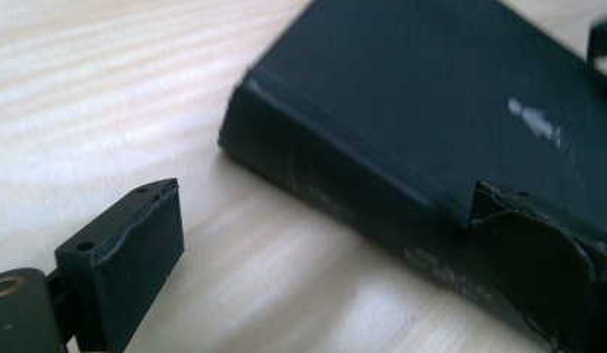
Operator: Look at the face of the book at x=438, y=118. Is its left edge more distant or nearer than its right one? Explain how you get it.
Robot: Normal (right, down, forward): [0.32, -0.39, -0.87]
Result: Nearer
